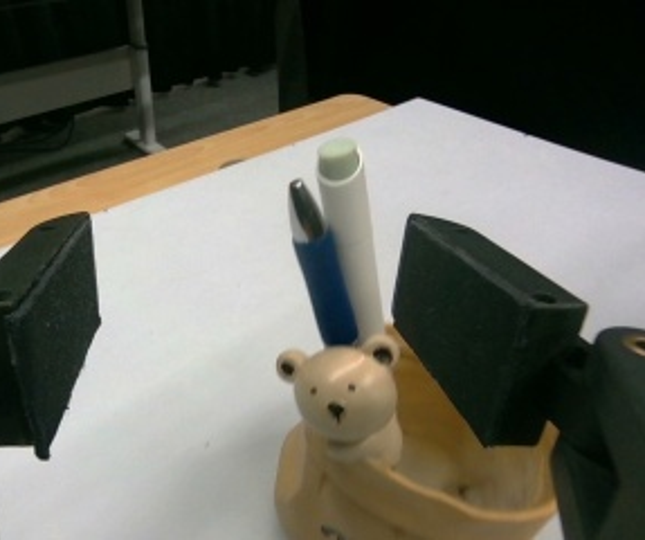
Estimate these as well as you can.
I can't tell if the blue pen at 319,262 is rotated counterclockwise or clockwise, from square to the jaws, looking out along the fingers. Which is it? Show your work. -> Ends: lower 344,345; upper 293,181
Axis, upper to lower (right, down, forward): (0.25, 0.81, 0.54)
Fingers: (-0.21, -0.30, 0.93)
Result: counterclockwise
